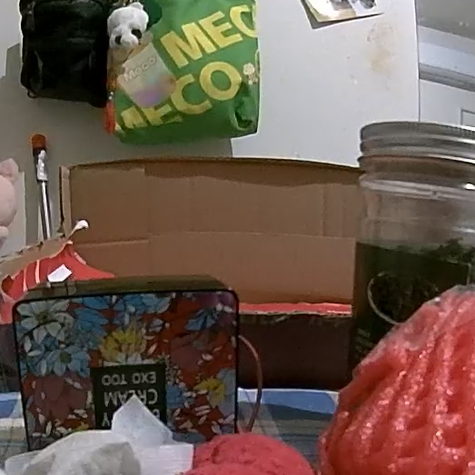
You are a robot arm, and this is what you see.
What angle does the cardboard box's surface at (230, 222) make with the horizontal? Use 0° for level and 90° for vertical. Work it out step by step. Normal (right, down, forward): x=0.13, y=0.02, z=-0.99
Up: x=0.03, y=-1.00, z=-0.05
Result: 88°
